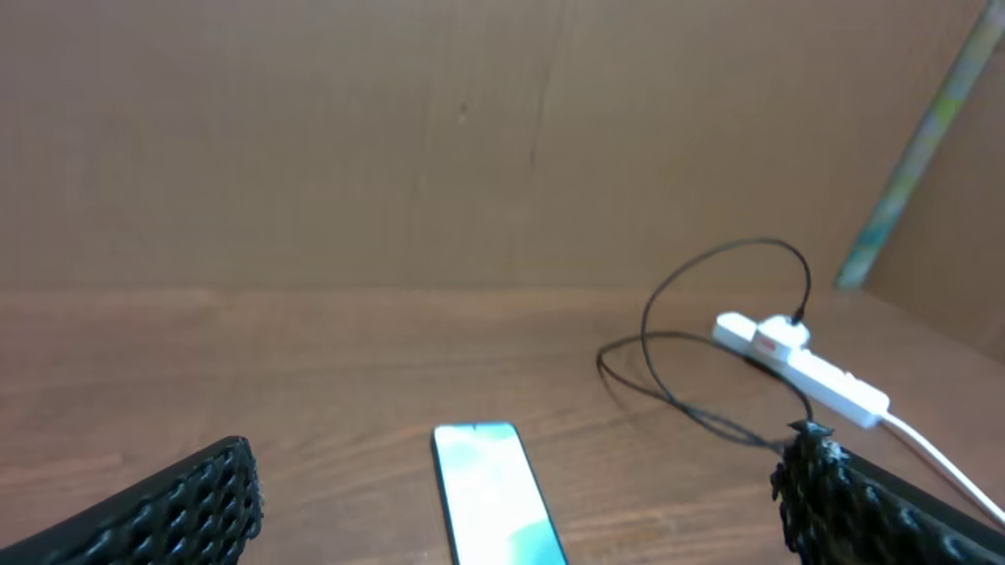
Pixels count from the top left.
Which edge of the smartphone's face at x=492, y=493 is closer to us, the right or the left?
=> the left edge
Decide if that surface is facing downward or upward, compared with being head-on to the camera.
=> upward
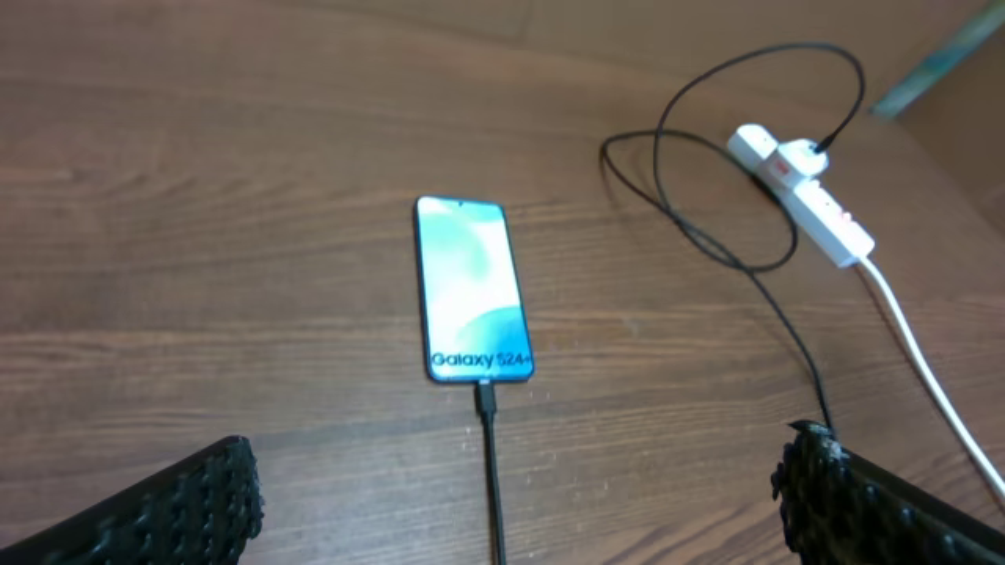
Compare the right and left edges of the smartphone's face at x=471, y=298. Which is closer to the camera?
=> the left edge
